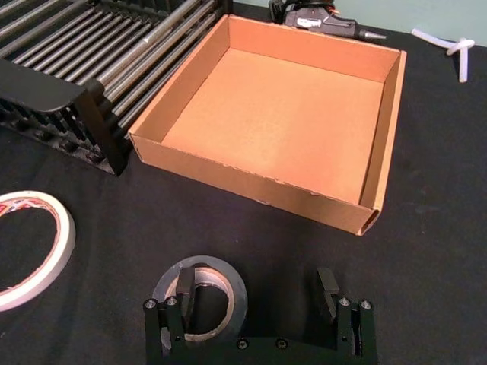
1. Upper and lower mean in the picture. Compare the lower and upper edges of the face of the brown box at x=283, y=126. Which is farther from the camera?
The upper edge
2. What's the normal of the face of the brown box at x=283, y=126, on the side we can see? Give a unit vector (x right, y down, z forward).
(-0.02, -0.56, -0.83)
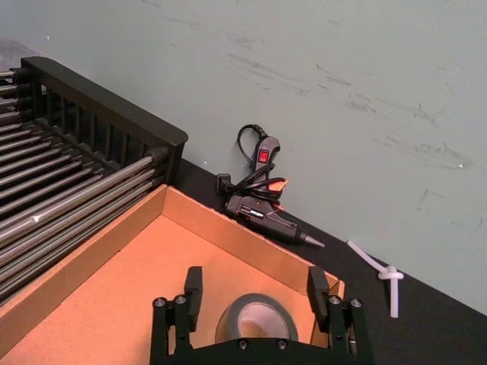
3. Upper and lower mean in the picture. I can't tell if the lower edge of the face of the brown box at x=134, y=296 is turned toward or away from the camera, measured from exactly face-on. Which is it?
Toward the camera
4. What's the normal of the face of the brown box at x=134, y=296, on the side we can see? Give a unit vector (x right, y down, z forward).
(0.31, -0.78, -0.54)
